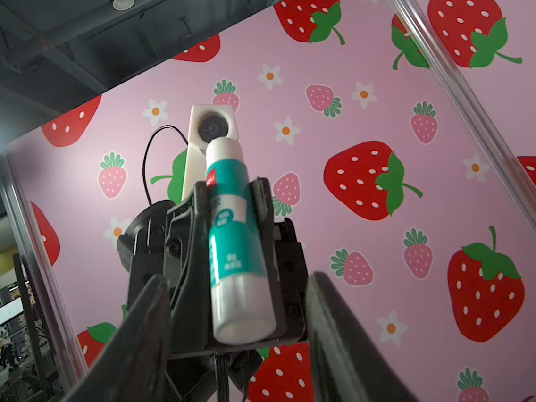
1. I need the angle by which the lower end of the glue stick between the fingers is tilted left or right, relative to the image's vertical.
Right by 6 deg.
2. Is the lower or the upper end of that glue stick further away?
The upper end.
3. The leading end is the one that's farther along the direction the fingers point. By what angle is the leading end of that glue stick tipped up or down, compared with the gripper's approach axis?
Up by 11 deg.
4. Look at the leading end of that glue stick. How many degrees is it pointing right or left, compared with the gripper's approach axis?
Left by 6 deg.
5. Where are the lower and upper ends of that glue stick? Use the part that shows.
(245, 344) and (224, 137)
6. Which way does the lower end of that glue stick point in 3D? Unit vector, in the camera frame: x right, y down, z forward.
(0.17, 0.78, -0.60)
